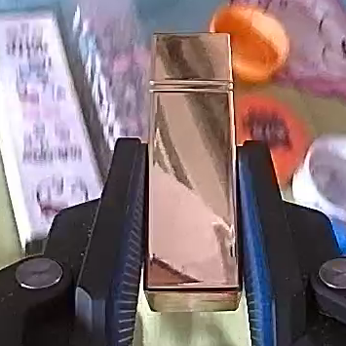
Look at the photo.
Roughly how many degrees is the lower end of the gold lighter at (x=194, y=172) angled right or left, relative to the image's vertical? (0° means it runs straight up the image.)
0°
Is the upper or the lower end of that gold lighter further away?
Upper
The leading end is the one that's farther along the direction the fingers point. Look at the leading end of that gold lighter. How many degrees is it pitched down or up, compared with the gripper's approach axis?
35° up
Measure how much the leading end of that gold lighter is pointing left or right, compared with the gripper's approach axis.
0°
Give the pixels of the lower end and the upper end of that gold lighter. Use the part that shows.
(x=193, y=310) and (x=194, y=33)
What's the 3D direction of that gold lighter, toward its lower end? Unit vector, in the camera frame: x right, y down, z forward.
x=-0.02, y=0.92, z=-0.40
